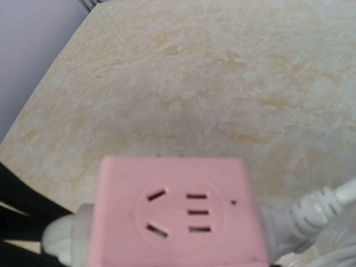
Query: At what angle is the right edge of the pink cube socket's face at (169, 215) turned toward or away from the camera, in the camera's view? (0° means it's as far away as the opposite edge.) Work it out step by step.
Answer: Normal (right, down, forward): [0.08, -0.67, -0.74]
Result: Away from the camera by 4°.
